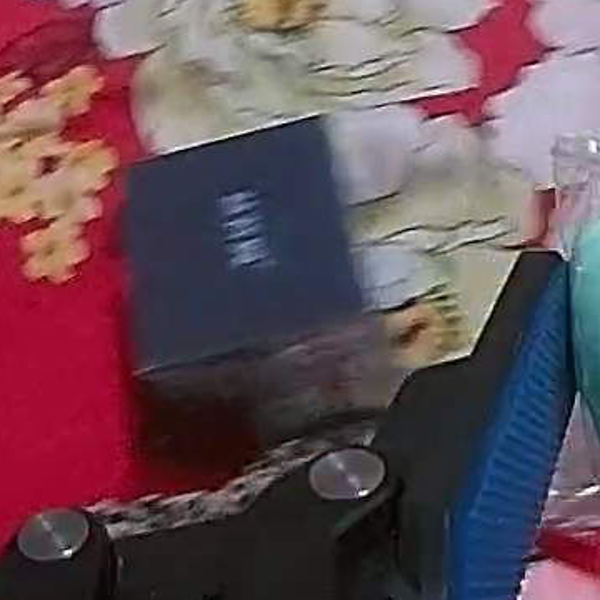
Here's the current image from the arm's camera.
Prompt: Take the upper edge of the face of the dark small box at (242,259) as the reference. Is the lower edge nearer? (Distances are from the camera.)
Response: Yes.

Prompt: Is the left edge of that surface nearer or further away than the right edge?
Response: Further away.

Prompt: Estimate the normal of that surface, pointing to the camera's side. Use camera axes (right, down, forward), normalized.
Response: x=-0.23, y=-0.44, z=-0.87

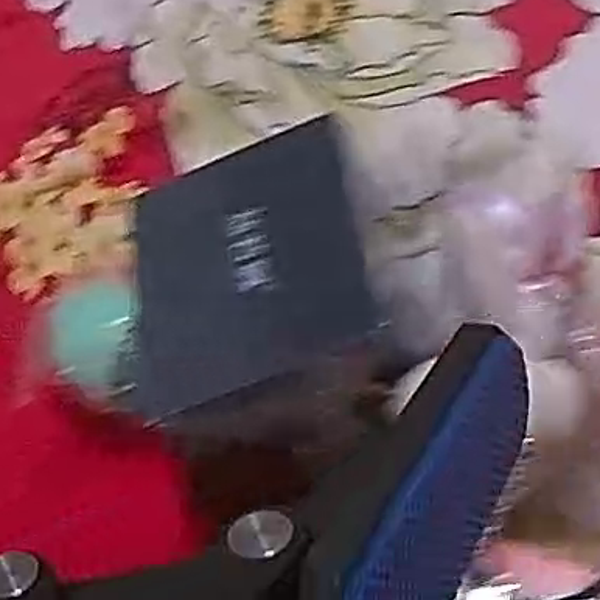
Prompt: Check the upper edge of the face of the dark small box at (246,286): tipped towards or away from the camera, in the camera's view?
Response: Away from the camera.

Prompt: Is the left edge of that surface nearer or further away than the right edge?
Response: Further away.

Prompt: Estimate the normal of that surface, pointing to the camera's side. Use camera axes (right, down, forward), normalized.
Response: x=-0.41, y=-0.44, z=-0.80

